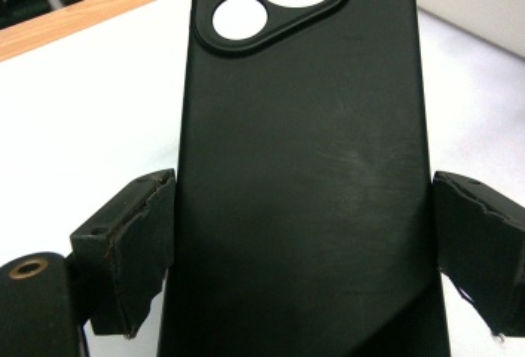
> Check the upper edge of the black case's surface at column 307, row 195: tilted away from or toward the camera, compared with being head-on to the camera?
away
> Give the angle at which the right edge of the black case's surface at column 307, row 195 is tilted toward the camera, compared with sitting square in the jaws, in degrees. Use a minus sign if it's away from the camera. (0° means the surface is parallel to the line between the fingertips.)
3
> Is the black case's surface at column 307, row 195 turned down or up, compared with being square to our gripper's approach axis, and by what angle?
32 degrees up
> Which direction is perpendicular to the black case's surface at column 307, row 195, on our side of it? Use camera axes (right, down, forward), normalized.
[-0.08, -0.24, -0.97]
